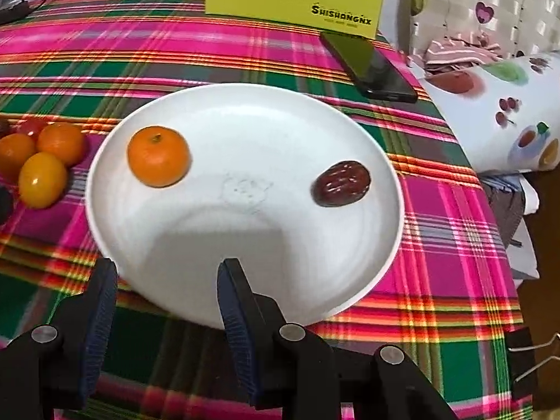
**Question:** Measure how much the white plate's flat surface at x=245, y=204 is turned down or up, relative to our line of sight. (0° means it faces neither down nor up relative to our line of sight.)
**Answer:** 39 degrees up.

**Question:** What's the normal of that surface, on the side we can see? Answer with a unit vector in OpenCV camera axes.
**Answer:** (0.17, -0.62, -0.77)

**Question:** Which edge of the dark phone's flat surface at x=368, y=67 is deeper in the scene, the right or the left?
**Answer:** Right.

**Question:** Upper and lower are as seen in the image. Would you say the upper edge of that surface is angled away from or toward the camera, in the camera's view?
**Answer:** Away.

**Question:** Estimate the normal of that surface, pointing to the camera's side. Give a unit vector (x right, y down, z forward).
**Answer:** (0.16, -0.63, -0.76)

